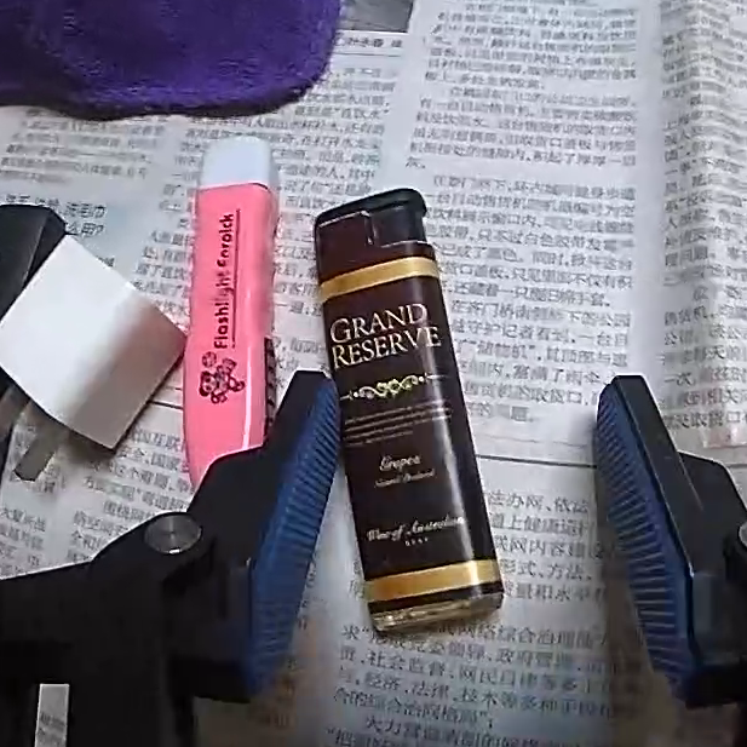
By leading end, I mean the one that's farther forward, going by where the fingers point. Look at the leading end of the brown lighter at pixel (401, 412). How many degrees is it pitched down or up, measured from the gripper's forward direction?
up by 45°
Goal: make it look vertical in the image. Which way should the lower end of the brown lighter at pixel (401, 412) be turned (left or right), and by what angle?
turn it left by 10°
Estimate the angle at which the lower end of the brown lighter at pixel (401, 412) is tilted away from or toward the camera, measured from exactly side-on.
toward the camera by 17°
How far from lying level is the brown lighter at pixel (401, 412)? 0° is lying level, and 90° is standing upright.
1°
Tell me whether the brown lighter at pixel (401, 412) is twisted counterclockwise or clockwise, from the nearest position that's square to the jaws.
counterclockwise
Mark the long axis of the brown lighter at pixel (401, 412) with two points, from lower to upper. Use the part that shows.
(441, 628) and (366, 194)
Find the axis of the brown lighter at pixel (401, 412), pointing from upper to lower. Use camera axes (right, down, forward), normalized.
x=0.14, y=0.94, z=-0.32
